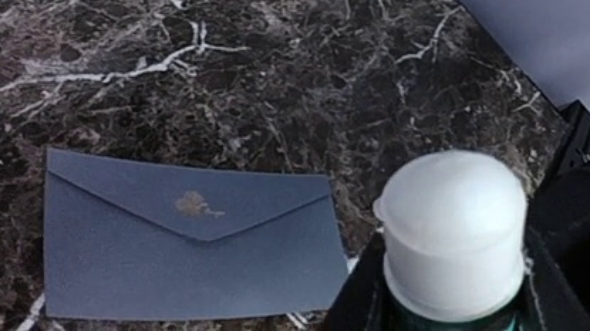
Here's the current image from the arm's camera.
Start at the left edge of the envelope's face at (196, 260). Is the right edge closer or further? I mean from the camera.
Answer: further
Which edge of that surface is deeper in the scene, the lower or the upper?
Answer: upper
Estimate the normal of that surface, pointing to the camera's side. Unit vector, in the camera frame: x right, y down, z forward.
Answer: [0.42, -0.38, -0.83]
